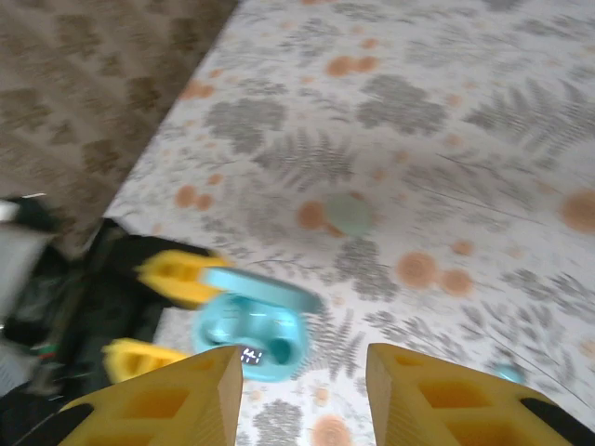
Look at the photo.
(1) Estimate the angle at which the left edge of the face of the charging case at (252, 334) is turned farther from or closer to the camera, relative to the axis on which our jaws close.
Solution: 5° closer to the camera
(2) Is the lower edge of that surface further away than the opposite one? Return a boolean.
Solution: false
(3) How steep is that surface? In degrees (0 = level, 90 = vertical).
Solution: 27°
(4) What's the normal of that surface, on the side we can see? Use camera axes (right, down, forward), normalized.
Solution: x=0.08, y=-0.44, z=-0.89
